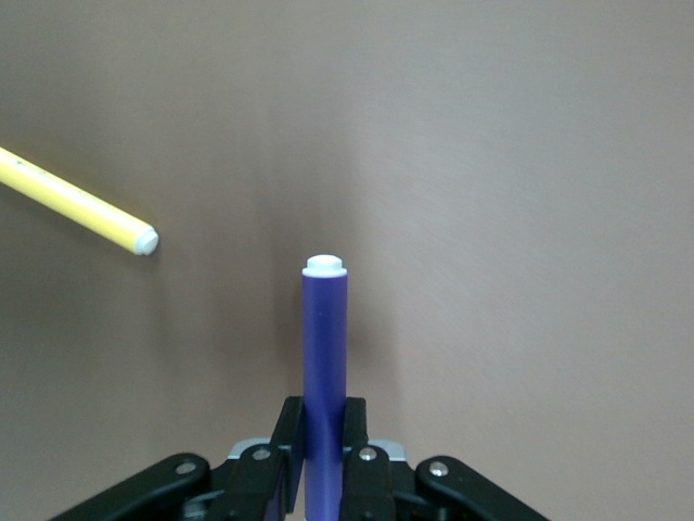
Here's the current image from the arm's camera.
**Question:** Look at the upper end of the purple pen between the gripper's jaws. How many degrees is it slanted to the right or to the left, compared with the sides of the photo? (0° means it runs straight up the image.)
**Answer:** 0 deg

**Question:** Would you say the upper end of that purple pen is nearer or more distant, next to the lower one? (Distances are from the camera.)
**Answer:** nearer

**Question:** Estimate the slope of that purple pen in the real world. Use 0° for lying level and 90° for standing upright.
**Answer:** 2 deg

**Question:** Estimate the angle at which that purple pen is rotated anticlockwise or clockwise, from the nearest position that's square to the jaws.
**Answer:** clockwise by 1 deg

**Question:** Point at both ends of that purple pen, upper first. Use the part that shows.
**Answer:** (323, 255) and (324, 520)

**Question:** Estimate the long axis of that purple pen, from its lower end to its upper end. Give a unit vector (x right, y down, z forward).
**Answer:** [0.01, -0.99, -0.13]

